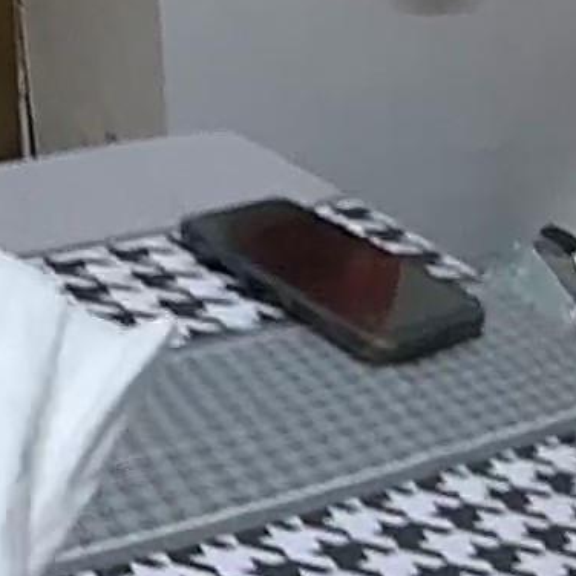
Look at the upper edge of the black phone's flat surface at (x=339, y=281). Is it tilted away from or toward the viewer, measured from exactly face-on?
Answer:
Away.
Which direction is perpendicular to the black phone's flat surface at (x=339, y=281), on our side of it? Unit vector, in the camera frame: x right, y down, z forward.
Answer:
(0.04, -0.89, -0.45)
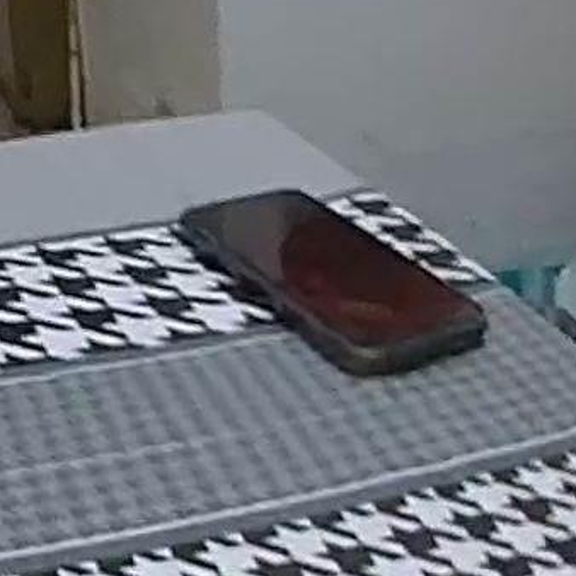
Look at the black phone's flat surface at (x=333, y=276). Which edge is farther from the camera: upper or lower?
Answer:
Upper.
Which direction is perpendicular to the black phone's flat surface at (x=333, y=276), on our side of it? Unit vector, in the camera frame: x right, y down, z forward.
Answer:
(0.04, -0.89, -0.46)
